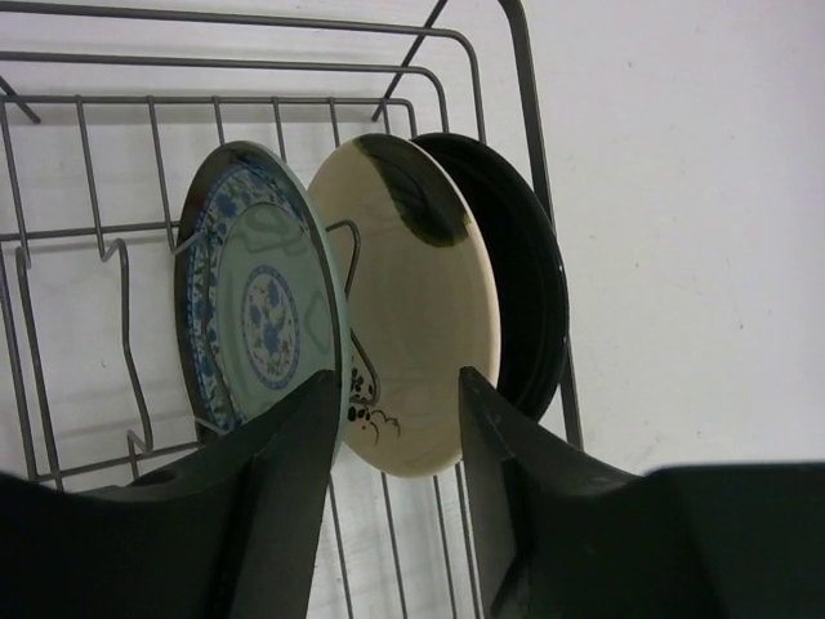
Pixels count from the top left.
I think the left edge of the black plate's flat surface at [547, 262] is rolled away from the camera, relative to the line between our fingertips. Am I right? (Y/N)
Y
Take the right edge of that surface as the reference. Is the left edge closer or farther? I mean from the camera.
farther
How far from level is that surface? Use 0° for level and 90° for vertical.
60 degrees
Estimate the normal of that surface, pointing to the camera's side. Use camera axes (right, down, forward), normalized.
[-0.61, 0.13, -0.78]
